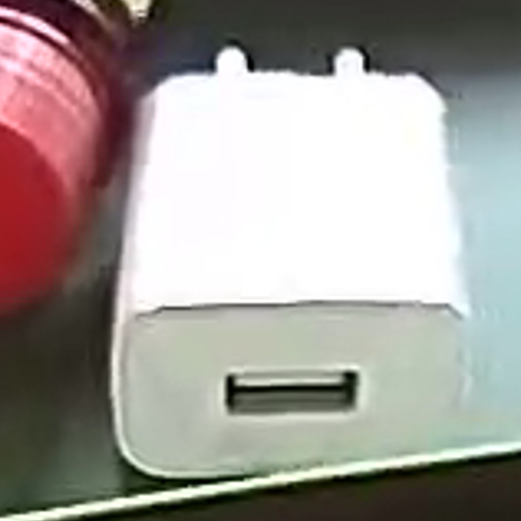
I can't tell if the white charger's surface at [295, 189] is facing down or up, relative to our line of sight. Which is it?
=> up
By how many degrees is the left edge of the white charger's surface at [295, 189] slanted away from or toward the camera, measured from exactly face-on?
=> 4 degrees toward
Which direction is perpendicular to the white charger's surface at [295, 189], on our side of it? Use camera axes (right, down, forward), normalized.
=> [0.02, -0.80, -0.60]
